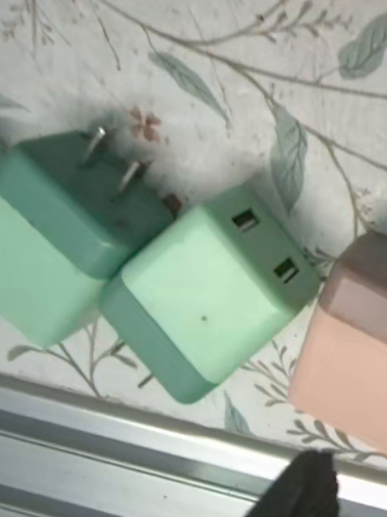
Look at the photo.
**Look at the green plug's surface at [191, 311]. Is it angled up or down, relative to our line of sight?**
down

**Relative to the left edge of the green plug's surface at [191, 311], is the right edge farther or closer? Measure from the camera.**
closer

